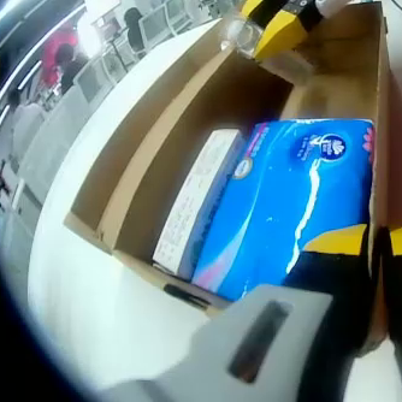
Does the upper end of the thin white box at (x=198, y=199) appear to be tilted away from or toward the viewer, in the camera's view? Away
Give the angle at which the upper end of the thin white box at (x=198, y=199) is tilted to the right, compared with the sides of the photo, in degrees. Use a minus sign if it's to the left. 23
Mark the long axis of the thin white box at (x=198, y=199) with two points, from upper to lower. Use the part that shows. (x=233, y=128) and (x=172, y=273)
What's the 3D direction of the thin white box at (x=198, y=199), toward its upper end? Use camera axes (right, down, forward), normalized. [0.43, -0.87, 0.26]
